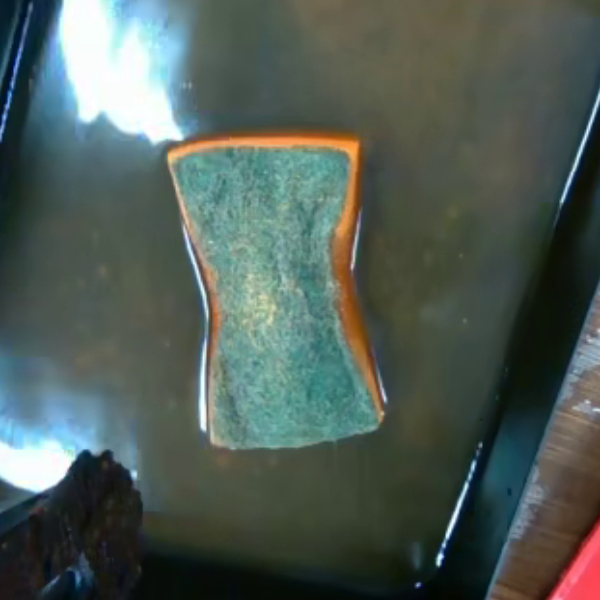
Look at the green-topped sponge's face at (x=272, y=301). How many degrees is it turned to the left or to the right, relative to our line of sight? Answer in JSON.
{"direction": "left", "degrees": 4}
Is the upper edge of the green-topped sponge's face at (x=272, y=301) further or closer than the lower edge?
closer
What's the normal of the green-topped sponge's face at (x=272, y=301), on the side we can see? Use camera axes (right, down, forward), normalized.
[-0.03, 0.24, -0.97]
